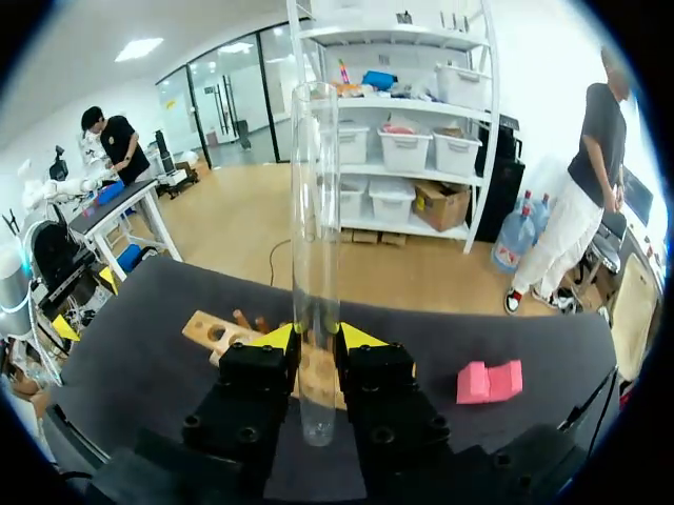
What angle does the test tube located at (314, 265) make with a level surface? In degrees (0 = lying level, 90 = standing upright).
50 degrees
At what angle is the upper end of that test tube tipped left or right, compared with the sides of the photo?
1 degree left
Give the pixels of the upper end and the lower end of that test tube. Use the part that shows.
(314, 82) and (319, 445)
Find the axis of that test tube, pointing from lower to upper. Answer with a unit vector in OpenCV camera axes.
[-0.01, -1.00, 0.00]
